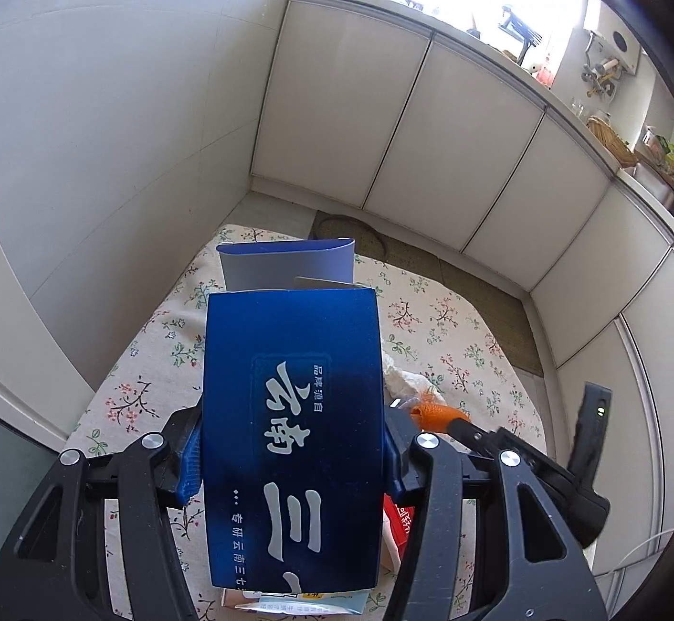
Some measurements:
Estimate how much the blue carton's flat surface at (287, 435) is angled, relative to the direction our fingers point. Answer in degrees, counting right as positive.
-6
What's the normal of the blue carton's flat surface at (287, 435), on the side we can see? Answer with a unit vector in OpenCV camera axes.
x=0.08, y=-0.32, z=-0.94
